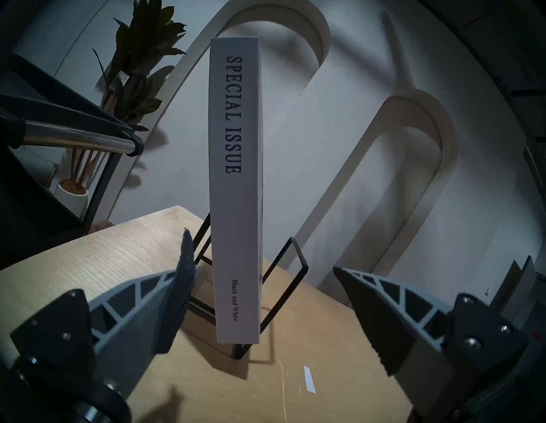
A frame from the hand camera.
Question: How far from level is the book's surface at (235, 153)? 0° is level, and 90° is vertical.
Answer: 89°

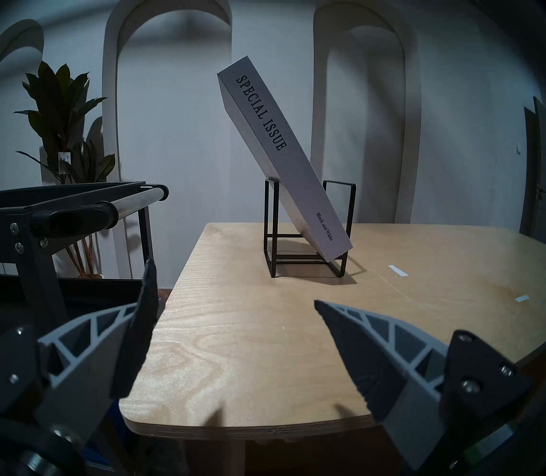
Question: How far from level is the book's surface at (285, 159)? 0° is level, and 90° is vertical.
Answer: 89°

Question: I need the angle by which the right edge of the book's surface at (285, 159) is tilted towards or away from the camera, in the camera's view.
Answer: away by 9°

